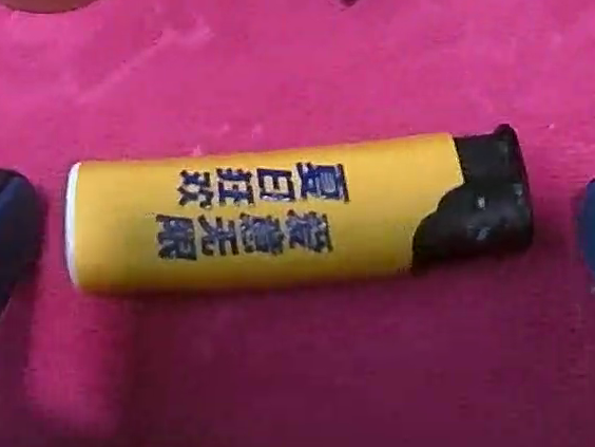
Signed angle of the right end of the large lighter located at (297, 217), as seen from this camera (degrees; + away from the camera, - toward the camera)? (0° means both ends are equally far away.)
1
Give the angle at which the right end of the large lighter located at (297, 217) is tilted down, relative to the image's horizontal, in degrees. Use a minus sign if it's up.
-5
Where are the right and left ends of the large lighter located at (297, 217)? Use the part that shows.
(528, 185) and (65, 229)
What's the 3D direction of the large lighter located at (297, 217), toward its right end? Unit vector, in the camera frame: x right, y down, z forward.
(0.99, -0.10, 0.02)
